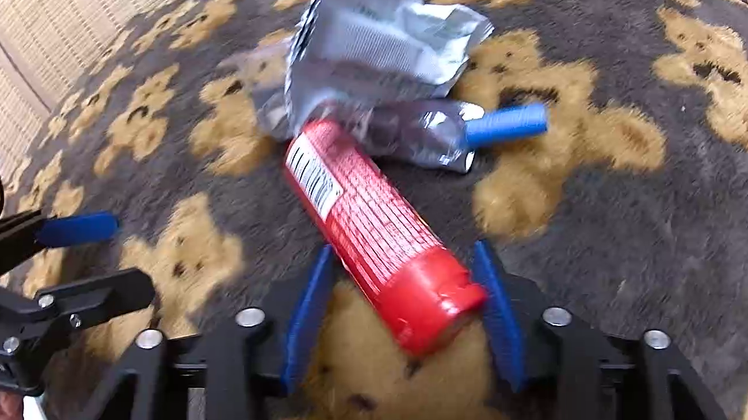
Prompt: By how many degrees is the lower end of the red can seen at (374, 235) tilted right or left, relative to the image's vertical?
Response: Right by 37 degrees

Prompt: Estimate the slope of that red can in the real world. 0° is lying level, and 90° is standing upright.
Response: 6 degrees

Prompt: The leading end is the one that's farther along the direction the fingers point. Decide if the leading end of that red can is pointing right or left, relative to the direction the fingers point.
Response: Left

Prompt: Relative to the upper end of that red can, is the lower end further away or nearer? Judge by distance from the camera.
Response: Nearer

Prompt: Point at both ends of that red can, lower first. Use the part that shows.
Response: (453, 336) and (299, 129)

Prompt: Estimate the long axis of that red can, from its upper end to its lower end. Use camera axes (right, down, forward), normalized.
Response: x=0.54, y=0.71, z=-0.46

